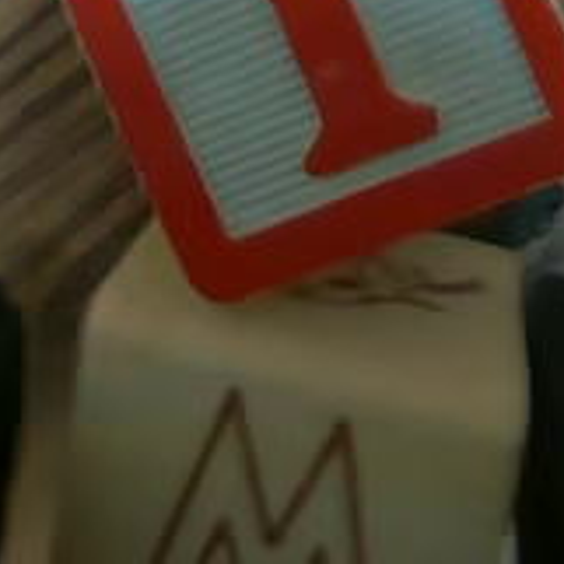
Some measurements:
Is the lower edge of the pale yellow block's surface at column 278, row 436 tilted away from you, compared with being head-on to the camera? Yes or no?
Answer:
Yes
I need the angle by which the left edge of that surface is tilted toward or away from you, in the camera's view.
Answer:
6 degrees away
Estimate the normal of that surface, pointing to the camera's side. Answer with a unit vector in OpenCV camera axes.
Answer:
[-0.08, 0.32, -0.94]
